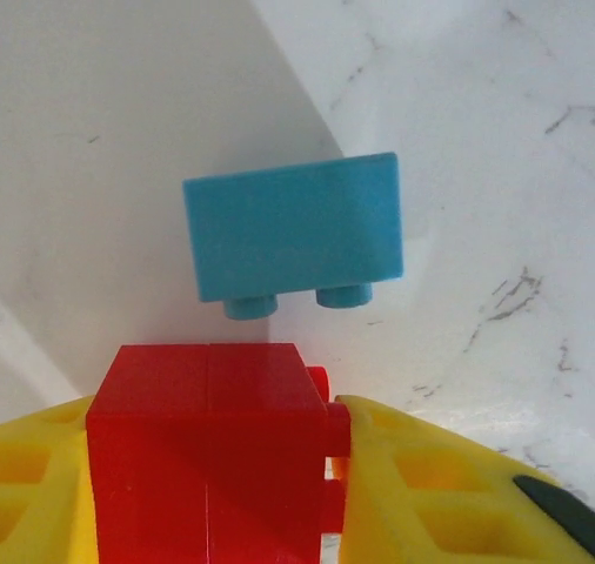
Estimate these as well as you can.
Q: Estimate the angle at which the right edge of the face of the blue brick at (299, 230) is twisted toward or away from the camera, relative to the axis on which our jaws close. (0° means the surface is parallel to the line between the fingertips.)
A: toward by 2°
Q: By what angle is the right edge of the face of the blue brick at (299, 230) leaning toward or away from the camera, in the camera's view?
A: away by 7°
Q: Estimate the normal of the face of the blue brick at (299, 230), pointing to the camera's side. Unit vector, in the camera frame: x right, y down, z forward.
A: x=0.11, y=0.21, z=-0.97
